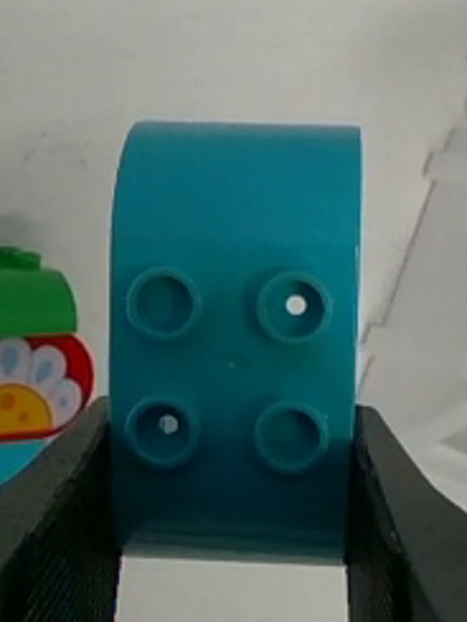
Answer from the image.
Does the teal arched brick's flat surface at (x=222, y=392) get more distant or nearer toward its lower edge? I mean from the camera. More distant.
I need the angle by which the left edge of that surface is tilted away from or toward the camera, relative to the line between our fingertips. 2° away from the camera.
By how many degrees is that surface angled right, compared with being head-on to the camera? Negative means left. -6
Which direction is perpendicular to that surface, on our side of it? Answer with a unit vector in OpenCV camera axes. x=-0.09, y=0.08, z=-0.99
